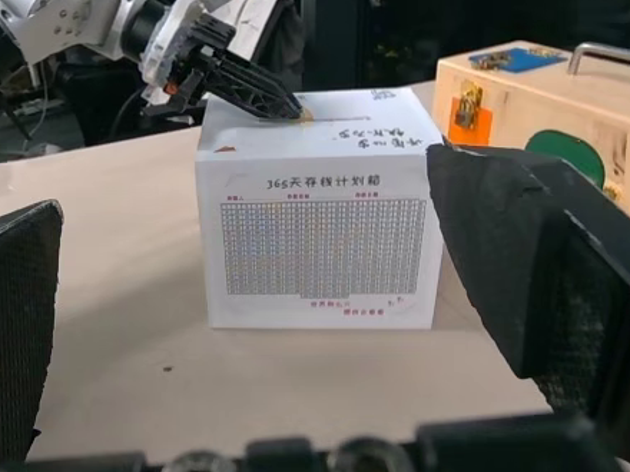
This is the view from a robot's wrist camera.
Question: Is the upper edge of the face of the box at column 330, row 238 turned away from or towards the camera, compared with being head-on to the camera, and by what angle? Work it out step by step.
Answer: Normal (right, down, forward): [-0.04, 0.49, -0.87]
Result: 30 deg towards the camera

